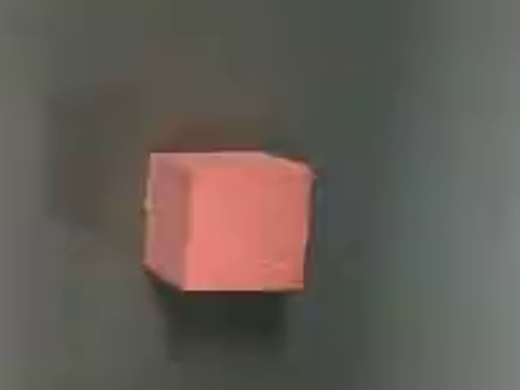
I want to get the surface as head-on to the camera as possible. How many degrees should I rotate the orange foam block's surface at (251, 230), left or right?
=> turn it 24° left
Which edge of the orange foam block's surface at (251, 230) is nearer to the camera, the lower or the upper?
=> the upper edge
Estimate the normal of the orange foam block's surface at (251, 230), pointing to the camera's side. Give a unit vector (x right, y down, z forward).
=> (0.41, 0.18, -0.90)
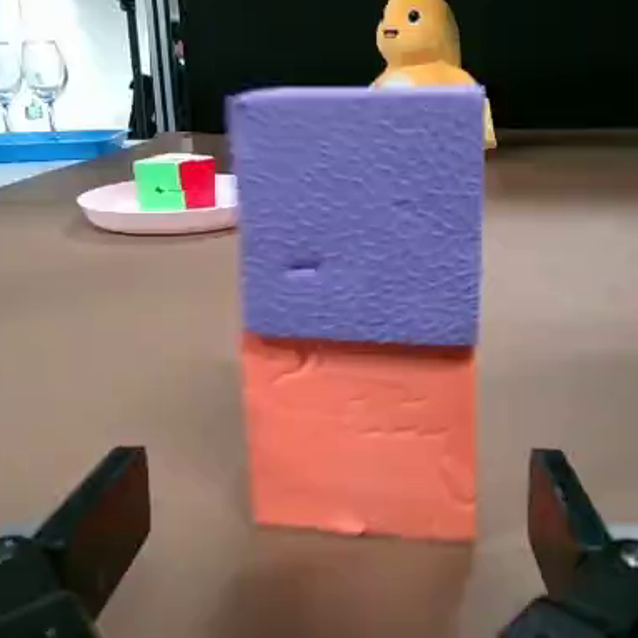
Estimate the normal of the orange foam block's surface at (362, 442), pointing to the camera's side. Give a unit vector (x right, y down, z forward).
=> (-0.23, 0.37, -0.90)
